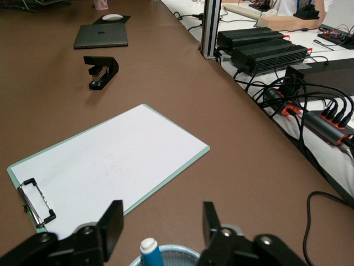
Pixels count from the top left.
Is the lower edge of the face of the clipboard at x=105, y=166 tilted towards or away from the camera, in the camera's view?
towards

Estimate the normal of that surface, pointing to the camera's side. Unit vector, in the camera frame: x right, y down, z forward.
x=0.02, y=-0.76, z=-0.65

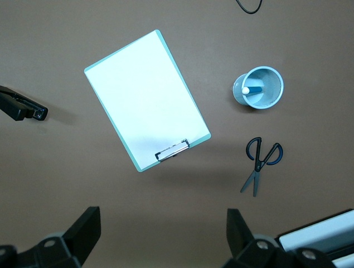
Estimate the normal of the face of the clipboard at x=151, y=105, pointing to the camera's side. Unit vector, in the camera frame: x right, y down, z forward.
x=-0.04, y=0.13, z=-0.99

